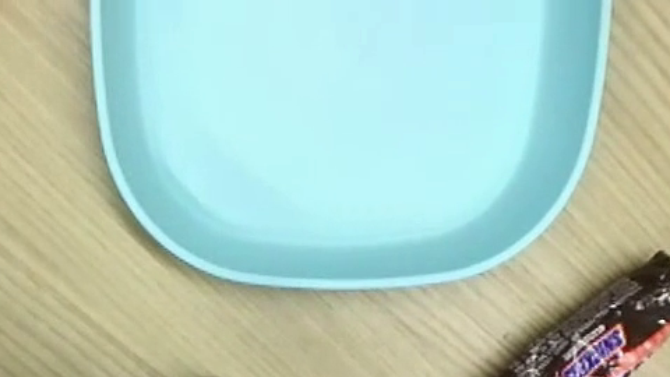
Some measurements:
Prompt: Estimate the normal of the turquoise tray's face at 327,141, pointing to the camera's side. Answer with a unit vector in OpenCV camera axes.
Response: (0.17, -0.05, -0.98)

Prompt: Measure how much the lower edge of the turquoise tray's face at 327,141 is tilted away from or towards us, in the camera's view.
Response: towards by 5 degrees

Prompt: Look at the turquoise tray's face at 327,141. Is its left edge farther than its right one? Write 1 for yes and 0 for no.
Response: 0

